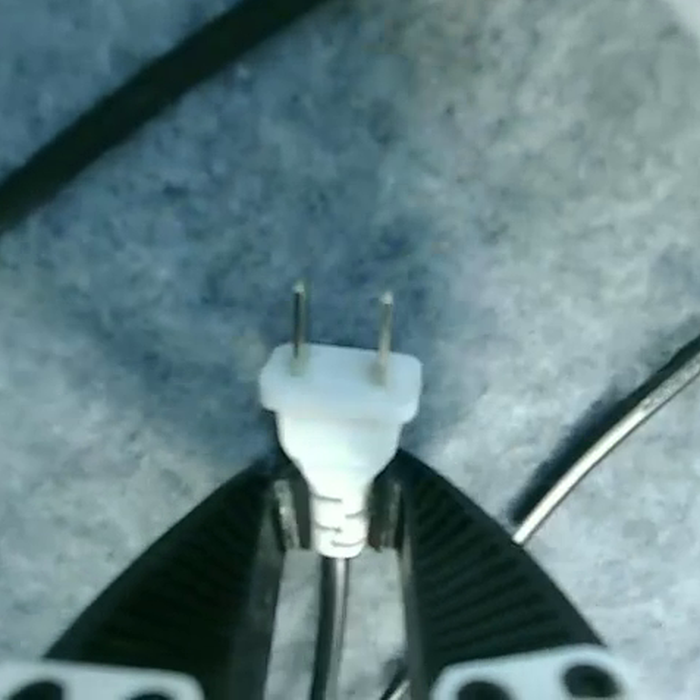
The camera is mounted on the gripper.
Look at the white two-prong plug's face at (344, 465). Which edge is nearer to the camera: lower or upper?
Upper.
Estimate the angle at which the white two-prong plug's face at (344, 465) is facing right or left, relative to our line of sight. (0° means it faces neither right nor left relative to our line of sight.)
6 degrees left.
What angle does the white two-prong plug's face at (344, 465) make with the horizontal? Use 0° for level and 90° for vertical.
10 degrees.
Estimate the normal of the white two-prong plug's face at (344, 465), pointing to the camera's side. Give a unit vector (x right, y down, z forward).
x=-0.07, y=0.54, z=-0.84
